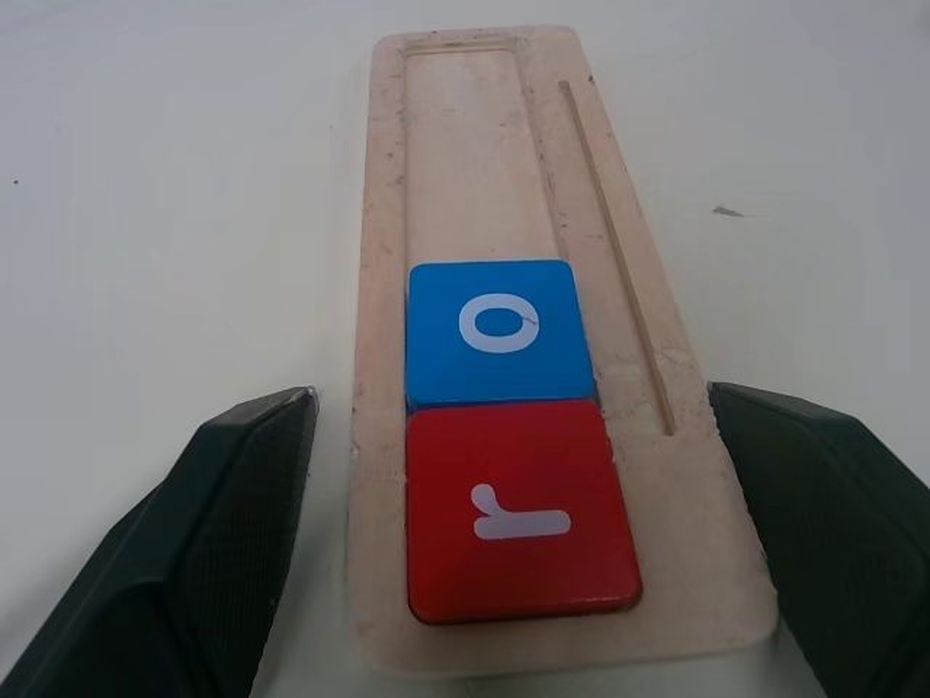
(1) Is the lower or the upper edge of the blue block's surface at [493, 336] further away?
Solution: upper
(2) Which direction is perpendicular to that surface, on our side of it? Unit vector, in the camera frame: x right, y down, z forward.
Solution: x=-0.02, y=-0.58, z=-0.81
